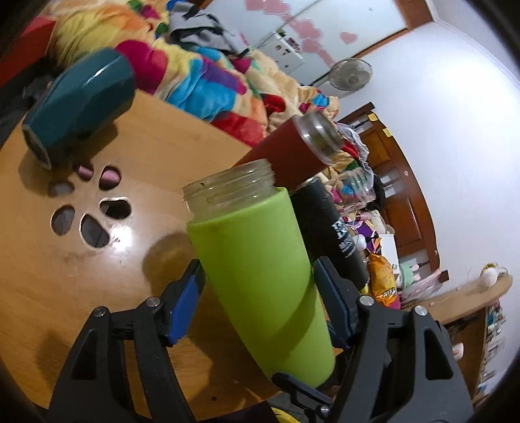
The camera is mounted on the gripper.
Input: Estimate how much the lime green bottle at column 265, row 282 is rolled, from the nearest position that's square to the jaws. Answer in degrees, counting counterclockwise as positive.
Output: 20
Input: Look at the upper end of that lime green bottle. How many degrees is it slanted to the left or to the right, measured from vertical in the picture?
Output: 22 degrees to the left
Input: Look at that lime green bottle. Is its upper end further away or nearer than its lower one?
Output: nearer
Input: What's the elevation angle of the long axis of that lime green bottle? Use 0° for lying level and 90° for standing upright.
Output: 13 degrees
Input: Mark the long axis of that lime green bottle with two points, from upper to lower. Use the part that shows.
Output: column 223, row 171 and column 312, row 388
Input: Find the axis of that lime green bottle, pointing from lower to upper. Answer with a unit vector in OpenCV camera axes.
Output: [-0.33, -0.93, -0.15]
